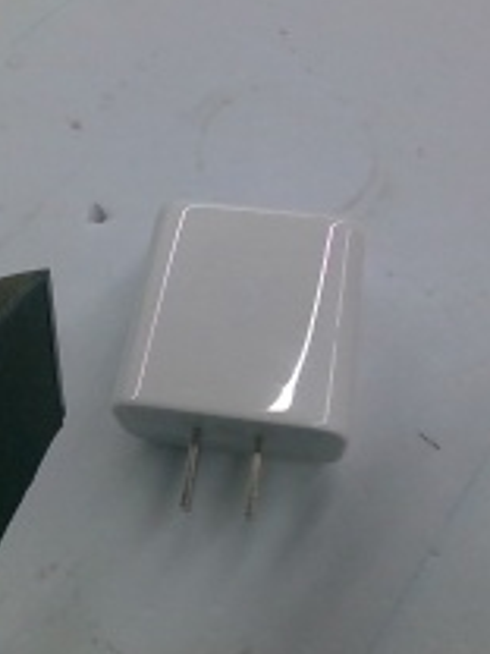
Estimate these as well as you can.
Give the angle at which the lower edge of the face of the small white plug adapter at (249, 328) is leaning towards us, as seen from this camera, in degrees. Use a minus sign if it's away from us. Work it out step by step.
Normal (right, down, forward): (-0.04, -0.40, -0.92)
Result: 23
